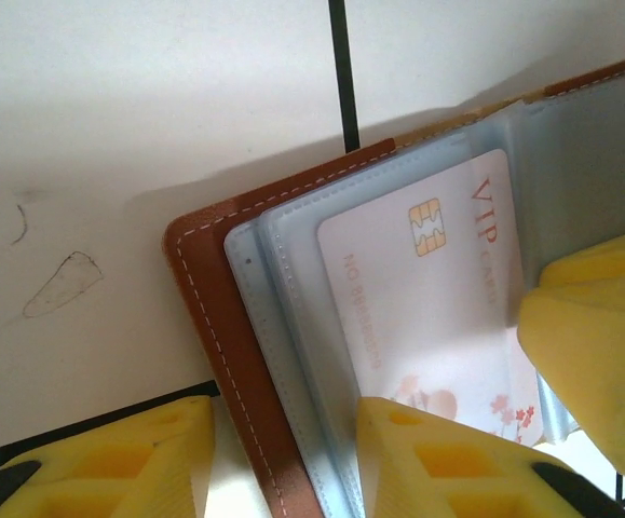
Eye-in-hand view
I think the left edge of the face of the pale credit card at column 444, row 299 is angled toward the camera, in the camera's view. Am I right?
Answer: Yes.
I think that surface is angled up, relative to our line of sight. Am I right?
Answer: No.
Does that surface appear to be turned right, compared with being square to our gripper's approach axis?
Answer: Yes.
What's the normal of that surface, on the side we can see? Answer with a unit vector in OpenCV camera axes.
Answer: (0.47, 0.13, -0.87)
